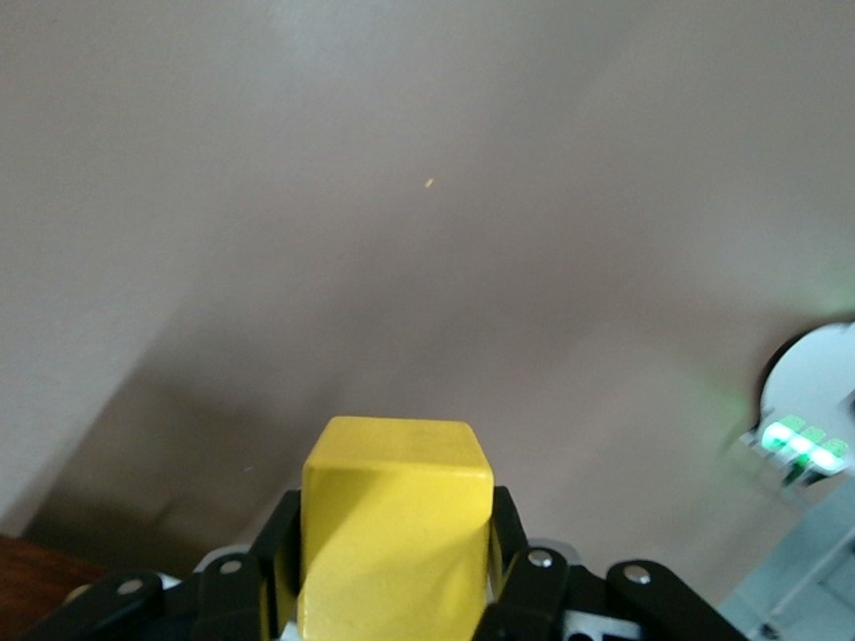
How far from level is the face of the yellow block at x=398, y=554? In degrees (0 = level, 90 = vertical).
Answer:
23 degrees
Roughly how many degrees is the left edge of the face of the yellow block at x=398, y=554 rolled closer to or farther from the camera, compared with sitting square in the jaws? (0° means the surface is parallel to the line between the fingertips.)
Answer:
0 degrees
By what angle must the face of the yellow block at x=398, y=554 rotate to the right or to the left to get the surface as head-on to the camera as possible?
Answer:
turn it to the right by 3 degrees
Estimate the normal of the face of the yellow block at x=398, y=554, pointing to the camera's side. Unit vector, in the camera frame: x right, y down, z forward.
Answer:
x=0.00, y=0.02, z=-1.00
